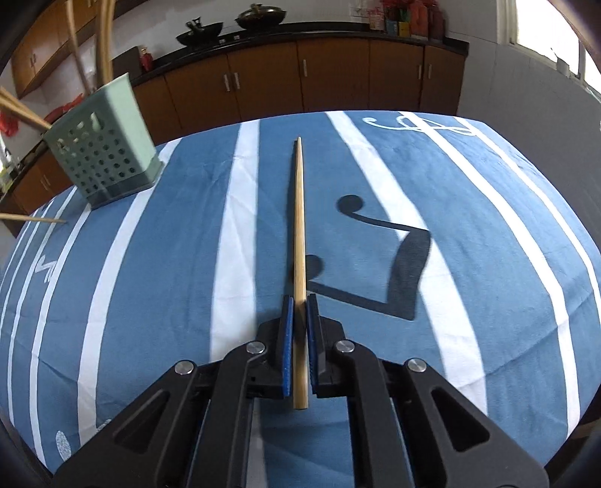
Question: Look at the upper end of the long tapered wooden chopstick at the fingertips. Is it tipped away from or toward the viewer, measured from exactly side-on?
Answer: Away from the viewer

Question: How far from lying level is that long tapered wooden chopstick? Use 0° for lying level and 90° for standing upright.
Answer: 2°

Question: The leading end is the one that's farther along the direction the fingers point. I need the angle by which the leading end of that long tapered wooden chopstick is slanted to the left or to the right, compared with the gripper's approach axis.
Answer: 1° to the left

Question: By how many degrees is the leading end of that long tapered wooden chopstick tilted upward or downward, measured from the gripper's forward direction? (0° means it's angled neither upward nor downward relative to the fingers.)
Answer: 34° upward

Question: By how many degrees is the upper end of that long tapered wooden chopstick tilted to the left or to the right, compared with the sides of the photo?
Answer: 0°

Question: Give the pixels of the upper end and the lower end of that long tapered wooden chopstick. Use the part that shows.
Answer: x=299, y=137 and x=300, y=409

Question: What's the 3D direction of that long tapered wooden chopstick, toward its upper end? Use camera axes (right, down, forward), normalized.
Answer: [-0.01, -0.76, 0.65]

